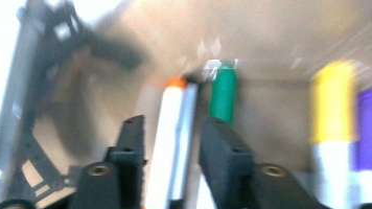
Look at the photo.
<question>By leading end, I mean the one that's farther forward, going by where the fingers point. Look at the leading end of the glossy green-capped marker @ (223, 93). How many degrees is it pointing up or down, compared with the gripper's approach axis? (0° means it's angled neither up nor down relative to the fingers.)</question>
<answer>58° up.</answer>
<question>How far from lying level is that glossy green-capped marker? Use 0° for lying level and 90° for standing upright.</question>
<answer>10°.</answer>
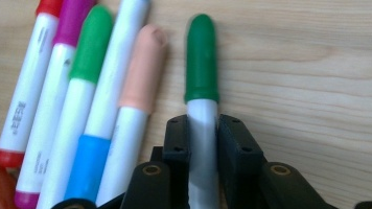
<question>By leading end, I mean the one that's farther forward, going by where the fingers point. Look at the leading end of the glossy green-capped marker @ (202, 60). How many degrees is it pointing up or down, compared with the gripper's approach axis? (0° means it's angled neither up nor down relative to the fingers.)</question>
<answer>59° up.</answer>
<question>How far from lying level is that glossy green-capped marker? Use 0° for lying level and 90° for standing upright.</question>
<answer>2°.</answer>
